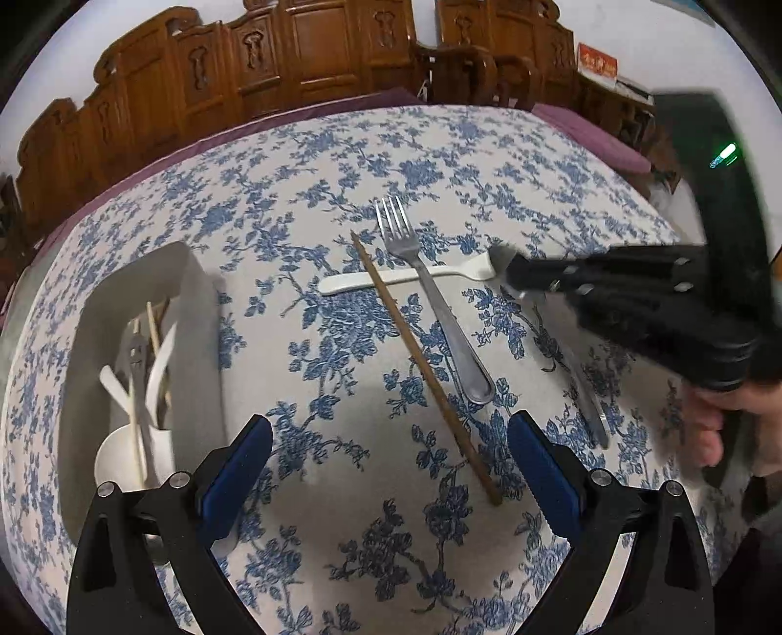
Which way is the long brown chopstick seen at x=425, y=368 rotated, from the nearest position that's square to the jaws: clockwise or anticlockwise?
Anticlockwise
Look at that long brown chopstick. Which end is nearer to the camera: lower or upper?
Lower
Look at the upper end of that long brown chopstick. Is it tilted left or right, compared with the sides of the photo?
Left
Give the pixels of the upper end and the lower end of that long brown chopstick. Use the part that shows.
x=350, y=232 and x=497, y=505
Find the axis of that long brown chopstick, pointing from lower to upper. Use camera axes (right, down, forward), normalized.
x=-0.41, y=-0.76, z=0.51
